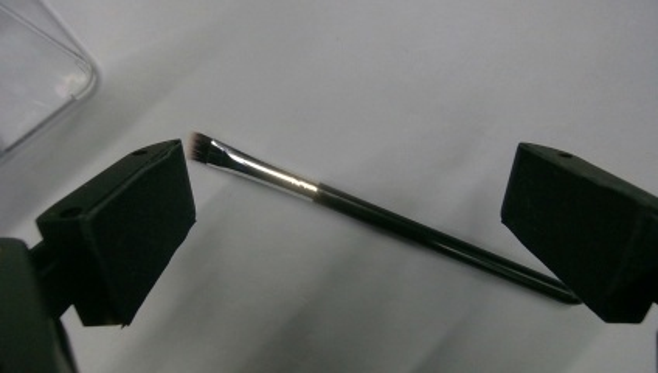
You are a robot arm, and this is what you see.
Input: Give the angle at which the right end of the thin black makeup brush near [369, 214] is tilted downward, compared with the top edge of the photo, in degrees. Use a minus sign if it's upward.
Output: 21
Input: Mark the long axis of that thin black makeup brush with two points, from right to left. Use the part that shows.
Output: [581, 296] and [189, 143]
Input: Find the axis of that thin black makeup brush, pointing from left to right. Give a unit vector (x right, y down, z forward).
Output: (0.93, 0.36, -0.03)
